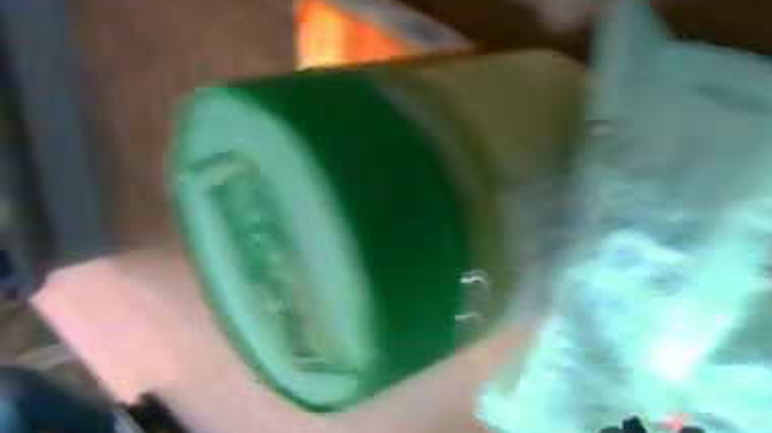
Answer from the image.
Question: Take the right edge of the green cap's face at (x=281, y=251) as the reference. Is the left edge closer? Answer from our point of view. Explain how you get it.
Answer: Normal (right, down, forward): [-0.78, 0.27, -0.57]
Result: nope

